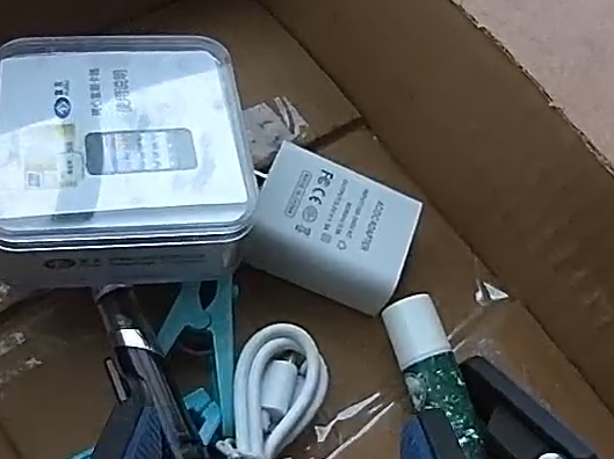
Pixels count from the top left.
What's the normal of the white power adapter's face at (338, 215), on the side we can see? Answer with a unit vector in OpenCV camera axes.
[0.23, -0.44, -0.87]
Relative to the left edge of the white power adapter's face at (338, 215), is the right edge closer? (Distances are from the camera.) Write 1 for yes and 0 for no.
0
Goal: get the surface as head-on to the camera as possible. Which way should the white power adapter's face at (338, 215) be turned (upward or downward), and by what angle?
turn it down by 28°
